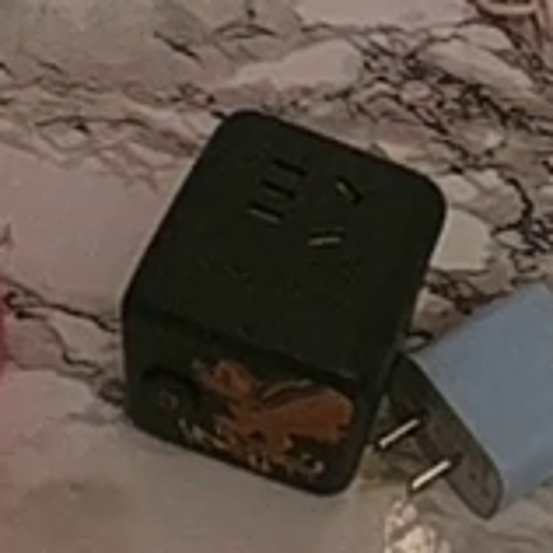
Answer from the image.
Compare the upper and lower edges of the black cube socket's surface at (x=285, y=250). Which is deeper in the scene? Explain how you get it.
Normal (right, down, forward): [0.06, -0.54, -0.84]
Result: upper

